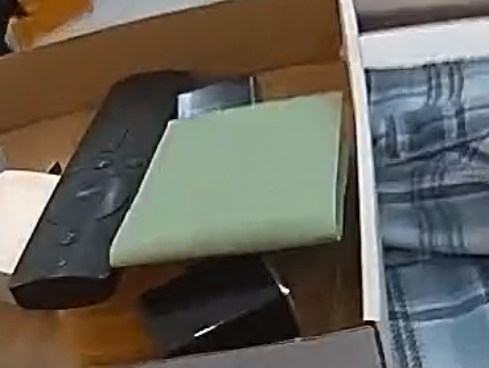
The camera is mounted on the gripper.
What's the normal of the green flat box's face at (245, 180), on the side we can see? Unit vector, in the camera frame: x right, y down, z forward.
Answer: (-0.24, -0.85, -0.47)
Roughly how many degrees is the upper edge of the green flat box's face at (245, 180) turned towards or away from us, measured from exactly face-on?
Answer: 61° away from us
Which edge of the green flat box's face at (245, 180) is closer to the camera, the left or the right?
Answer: the right edge
